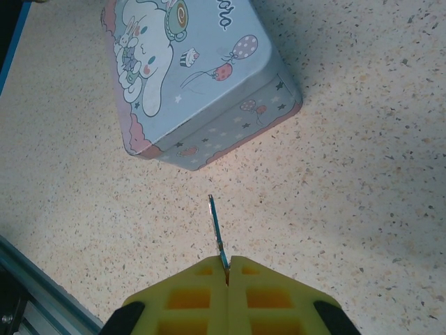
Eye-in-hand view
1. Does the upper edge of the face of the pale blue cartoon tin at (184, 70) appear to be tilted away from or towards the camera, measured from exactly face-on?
away
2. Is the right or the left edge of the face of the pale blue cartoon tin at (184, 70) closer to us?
right
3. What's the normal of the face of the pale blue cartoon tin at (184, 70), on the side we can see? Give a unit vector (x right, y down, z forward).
[-0.52, -0.19, -0.83]
